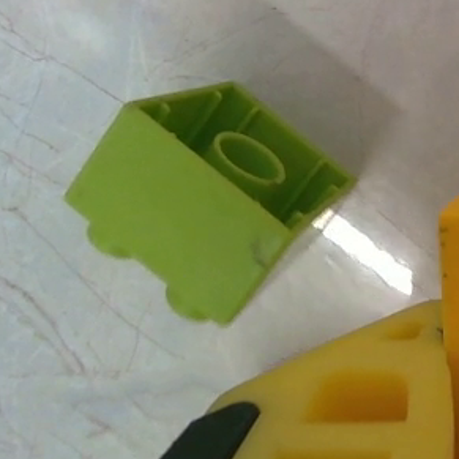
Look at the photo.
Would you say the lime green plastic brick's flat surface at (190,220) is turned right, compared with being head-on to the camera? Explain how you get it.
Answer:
Normal (right, down, forward): [-0.45, 0.29, -0.85]
Result: no
